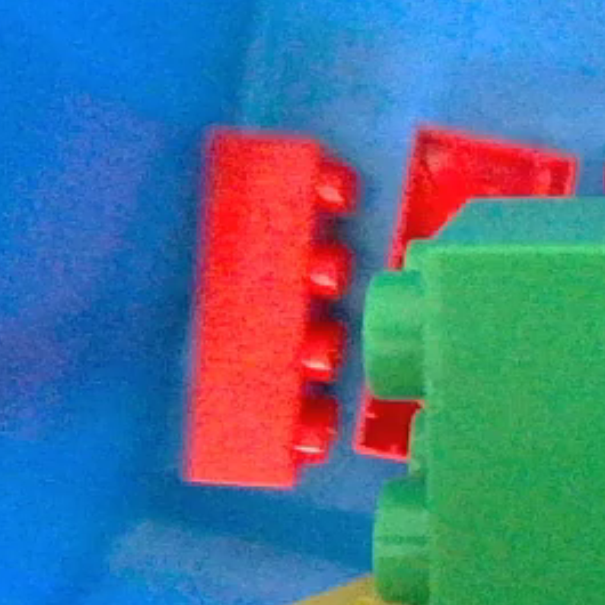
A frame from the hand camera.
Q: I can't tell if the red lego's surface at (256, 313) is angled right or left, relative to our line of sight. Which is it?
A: Left.
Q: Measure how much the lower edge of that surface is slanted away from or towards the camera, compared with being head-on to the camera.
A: Away by 5°.
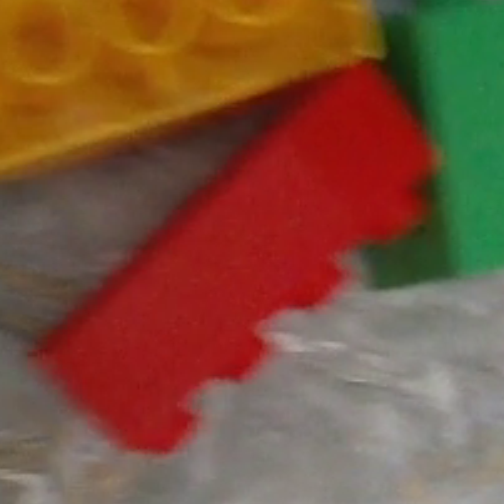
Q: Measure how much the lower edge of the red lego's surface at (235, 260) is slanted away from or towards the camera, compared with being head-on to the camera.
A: Towards by 6°.
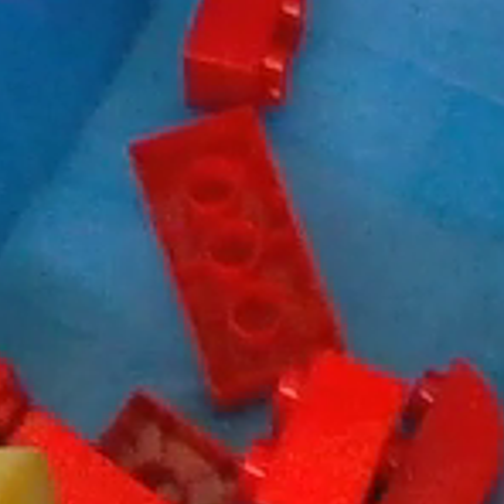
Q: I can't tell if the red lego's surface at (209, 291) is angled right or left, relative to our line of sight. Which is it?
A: Left.
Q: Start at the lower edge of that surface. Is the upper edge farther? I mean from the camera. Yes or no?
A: Yes.
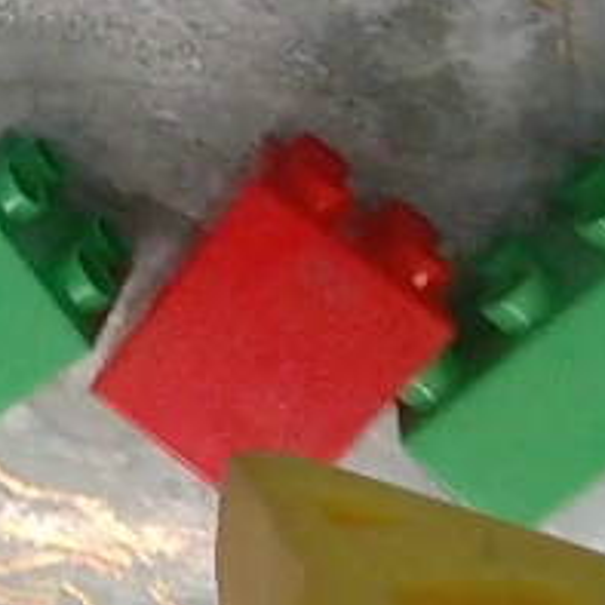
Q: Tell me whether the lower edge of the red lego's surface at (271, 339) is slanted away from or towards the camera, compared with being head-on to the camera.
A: Away.
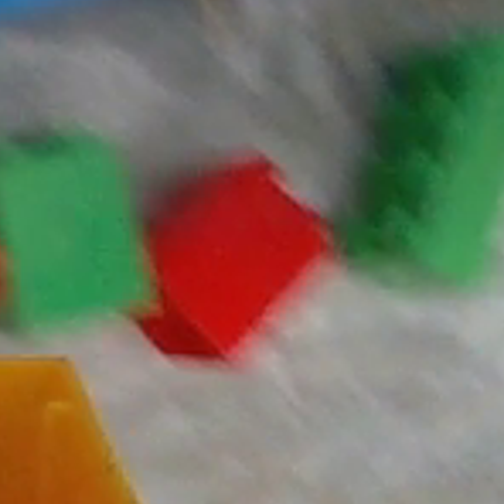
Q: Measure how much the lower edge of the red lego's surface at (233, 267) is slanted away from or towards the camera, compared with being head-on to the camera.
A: Towards by 4°.
